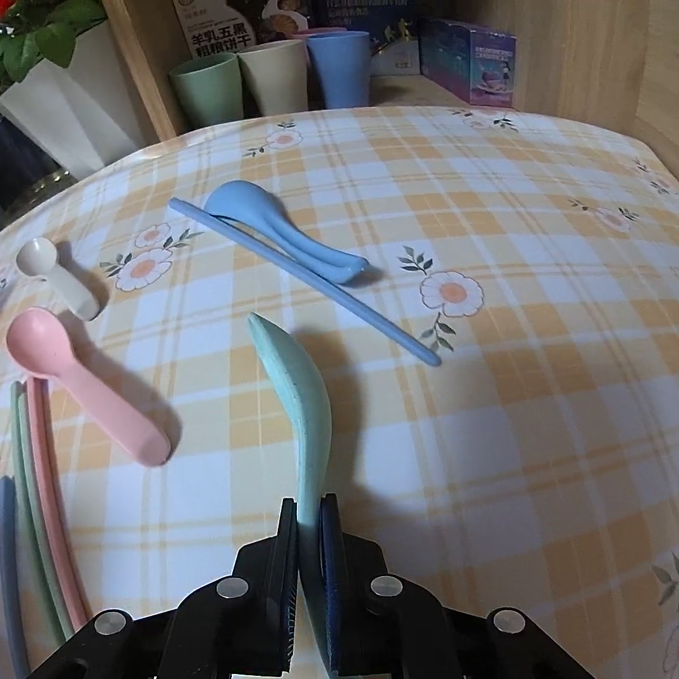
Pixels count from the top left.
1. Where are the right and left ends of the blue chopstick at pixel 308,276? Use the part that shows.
440,364 and 169,201
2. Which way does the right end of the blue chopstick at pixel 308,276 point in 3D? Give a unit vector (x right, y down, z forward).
(0.71, 0.52, -0.48)
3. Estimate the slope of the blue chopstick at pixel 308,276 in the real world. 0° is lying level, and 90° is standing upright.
1 degree
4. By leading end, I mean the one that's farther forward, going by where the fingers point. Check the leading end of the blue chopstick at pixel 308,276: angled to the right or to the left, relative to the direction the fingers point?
to the left
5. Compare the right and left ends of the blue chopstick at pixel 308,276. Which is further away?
the left end
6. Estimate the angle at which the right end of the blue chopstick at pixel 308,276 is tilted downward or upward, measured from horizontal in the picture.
downward by 31 degrees
